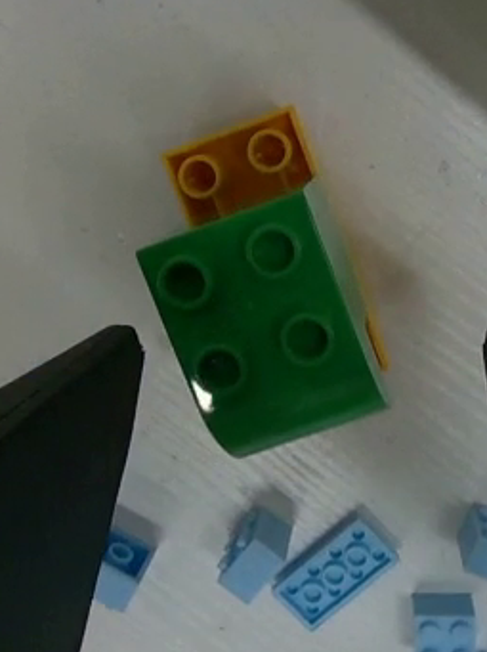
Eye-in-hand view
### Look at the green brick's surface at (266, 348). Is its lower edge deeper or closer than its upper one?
deeper

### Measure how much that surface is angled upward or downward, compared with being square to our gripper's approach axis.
36° up

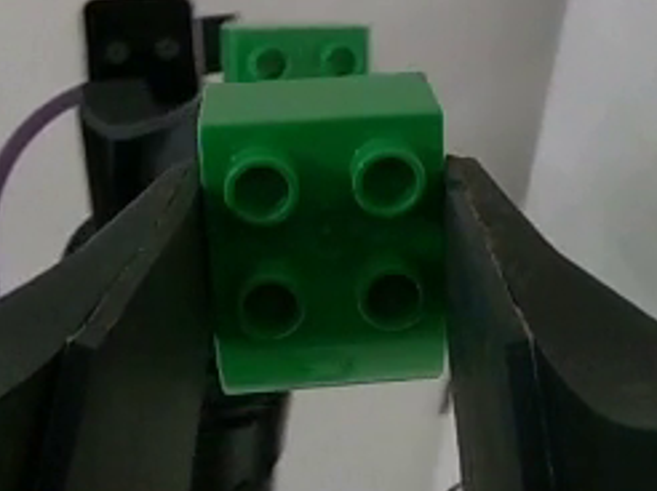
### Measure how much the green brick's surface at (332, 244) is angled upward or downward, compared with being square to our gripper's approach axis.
42° up

